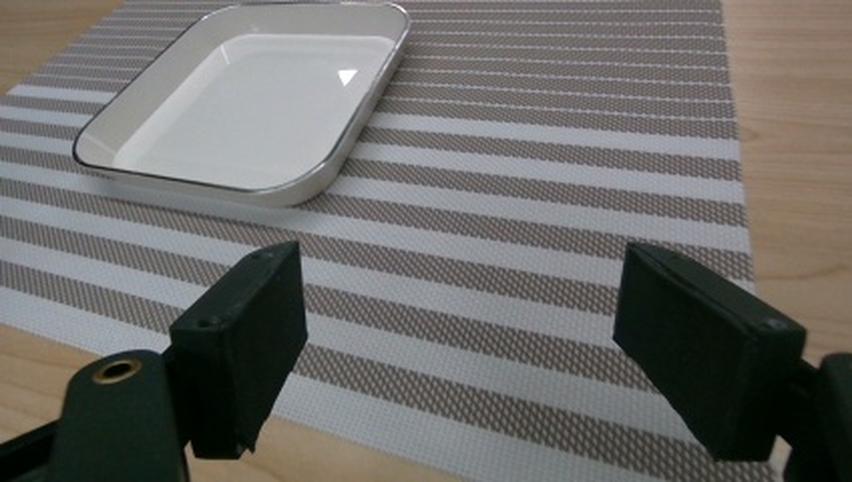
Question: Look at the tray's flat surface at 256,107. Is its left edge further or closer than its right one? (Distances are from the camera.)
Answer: further

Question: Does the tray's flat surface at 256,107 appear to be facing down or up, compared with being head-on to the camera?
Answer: up

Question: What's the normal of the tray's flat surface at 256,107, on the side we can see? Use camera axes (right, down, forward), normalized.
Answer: (-0.16, -0.55, -0.82)

